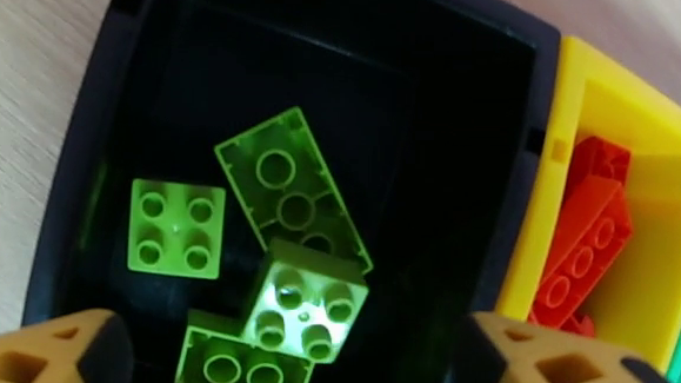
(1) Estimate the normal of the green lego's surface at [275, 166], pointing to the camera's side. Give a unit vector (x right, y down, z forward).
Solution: x=0.21, y=0.15, z=-0.97
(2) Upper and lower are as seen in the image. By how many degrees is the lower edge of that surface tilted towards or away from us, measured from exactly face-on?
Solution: Away by 6°
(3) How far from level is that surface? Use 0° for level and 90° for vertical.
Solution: 6°
